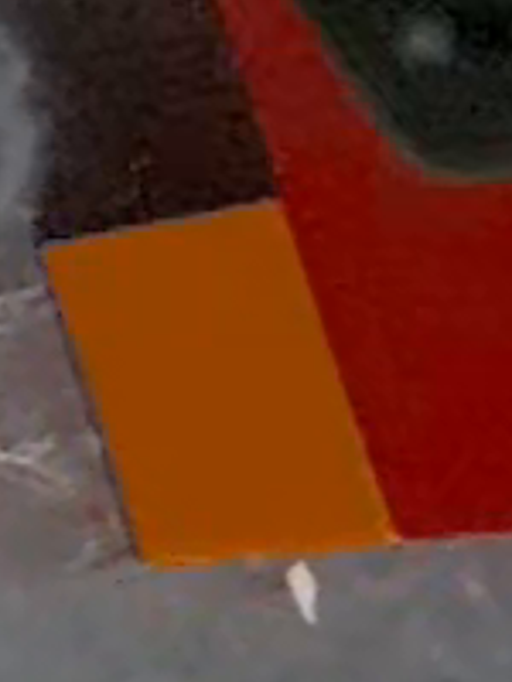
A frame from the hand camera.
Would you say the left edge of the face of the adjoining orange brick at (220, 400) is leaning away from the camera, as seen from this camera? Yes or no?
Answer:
yes
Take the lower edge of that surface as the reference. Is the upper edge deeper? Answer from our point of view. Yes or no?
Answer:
no
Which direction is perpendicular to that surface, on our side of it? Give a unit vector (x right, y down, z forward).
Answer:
[-0.36, 0.19, -0.91]
